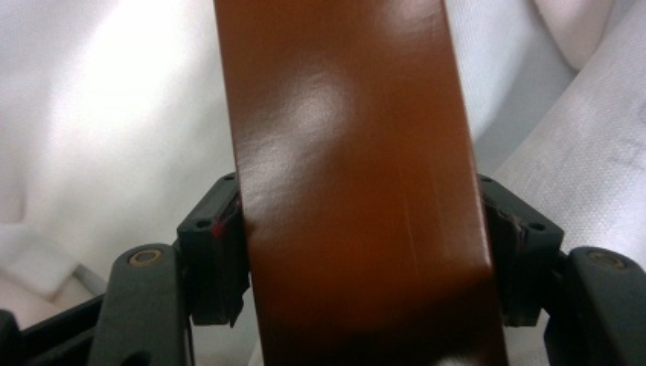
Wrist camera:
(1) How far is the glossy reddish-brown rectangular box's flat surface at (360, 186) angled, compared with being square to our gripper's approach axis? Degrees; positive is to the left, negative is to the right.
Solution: 6
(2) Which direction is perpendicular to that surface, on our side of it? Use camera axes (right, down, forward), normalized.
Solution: x=-0.11, y=0.00, z=-0.99
